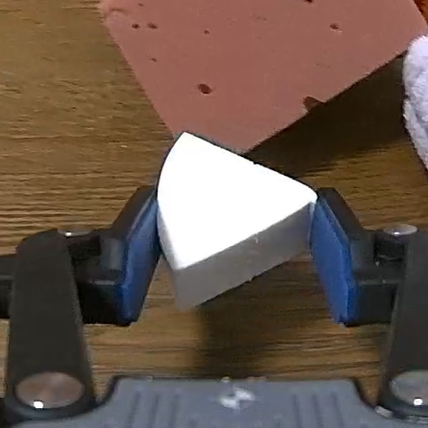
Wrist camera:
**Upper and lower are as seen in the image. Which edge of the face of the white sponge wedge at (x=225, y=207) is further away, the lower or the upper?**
Upper

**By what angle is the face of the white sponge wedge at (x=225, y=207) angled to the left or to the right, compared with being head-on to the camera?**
Left by 9°

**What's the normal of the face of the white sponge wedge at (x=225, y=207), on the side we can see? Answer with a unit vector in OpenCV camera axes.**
(-0.13, -0.68, -0.72)

